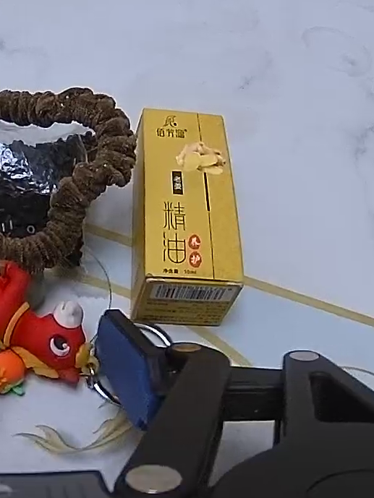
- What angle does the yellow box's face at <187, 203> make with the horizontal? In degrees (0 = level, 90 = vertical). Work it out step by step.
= Normal (right, down, forward): (0.21, -0.53, -0.82)
Up: (0.21, -0.54, -0.81)
Result: 1 deg.
